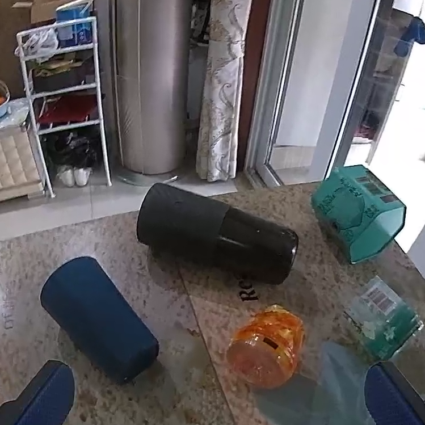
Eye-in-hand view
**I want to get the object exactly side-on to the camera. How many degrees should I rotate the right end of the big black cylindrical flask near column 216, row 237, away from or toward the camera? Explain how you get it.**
Ends: right column 293, row 265; left column 139, row 210
Axis, left to right (right, down, forward): x=0.94, y=0.33, z=-0.11
Result: Turn it away from the camera by 5°.

